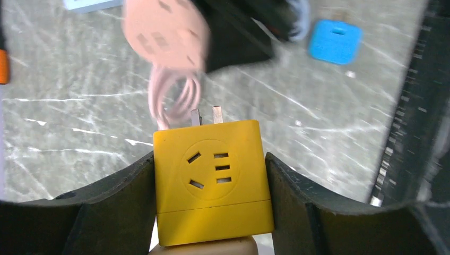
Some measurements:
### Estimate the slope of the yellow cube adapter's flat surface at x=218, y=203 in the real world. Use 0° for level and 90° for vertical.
25 degrees

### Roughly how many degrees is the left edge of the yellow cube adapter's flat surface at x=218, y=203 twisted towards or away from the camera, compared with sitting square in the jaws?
0 degrees

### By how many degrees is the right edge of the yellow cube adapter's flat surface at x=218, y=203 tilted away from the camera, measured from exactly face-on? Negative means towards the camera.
-2

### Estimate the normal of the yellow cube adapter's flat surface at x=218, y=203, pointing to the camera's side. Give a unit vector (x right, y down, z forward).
x=0.00, y=-0.25, z=-0.97

